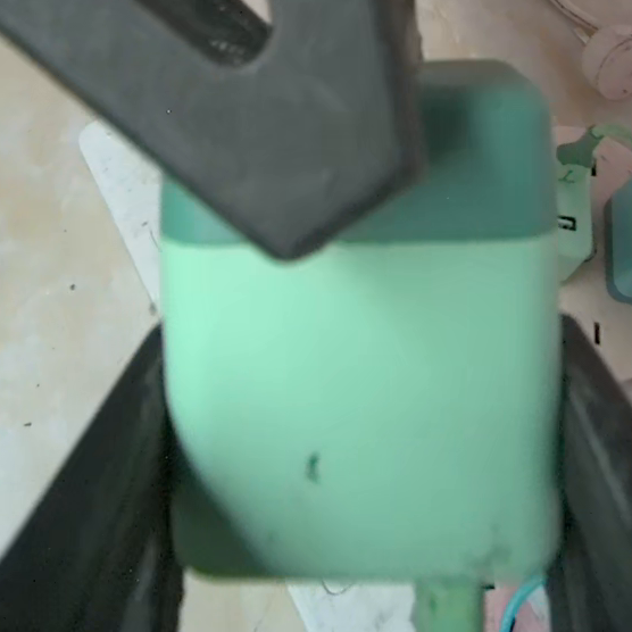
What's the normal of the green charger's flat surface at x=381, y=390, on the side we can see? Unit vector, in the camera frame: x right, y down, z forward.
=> (-0.08, 0.42, -0.90)
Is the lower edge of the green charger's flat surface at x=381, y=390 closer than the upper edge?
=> No
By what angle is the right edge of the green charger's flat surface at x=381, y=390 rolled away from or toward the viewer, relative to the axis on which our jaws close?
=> 2 deg toward
